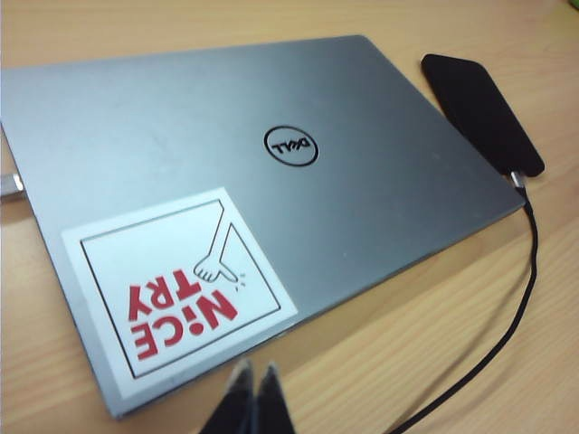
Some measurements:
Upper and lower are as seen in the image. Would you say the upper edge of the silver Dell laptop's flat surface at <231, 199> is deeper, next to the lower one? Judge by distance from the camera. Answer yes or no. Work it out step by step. Normal (right, down, forward): x=0.26, y=-0.57, z=-0.77
Result: Yes.
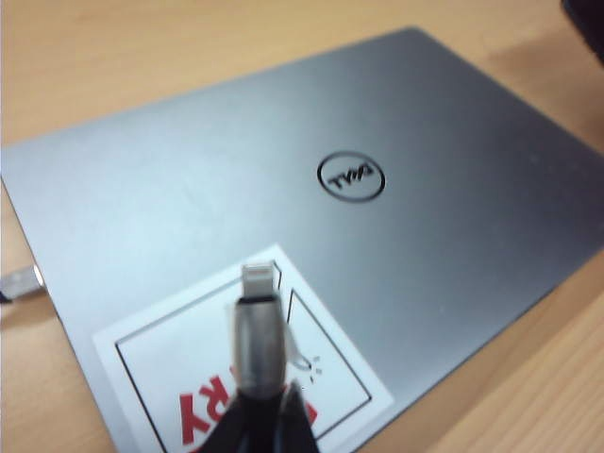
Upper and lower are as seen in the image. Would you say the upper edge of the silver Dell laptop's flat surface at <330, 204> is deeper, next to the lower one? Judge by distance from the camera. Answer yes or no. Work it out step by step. Normal (right, down, forward): x=0.09, y=-0.60, z=-0.79
Result: Yes.
